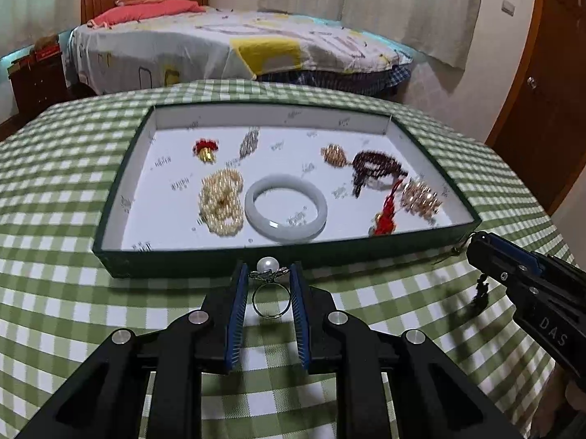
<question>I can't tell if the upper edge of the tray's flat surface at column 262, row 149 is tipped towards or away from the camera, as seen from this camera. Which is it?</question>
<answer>Away.</answer>
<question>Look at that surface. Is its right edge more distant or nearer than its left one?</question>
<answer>More distant.</answer>
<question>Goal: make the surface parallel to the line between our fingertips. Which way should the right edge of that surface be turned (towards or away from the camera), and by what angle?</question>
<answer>Turn it towards the camera by 6°.</answer>
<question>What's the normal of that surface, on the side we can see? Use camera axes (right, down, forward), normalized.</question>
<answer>(0.18, -0.65, -0.73)</answer>
